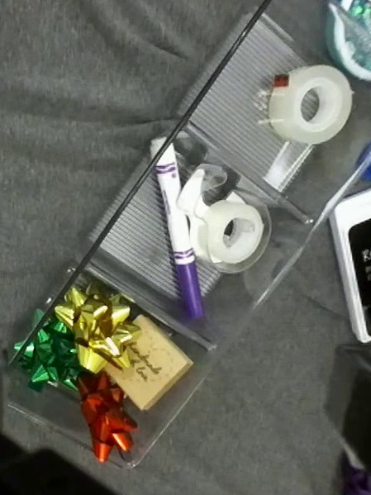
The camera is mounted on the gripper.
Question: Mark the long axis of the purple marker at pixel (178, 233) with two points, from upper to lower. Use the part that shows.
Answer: (162, 147) and (194, 318)

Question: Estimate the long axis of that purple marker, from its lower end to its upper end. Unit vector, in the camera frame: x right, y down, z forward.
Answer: x=-0.18, y=-0.95, z=-0.27

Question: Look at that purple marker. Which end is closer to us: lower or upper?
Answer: The upper end

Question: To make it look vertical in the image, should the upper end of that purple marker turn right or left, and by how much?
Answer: Turn it 11° right

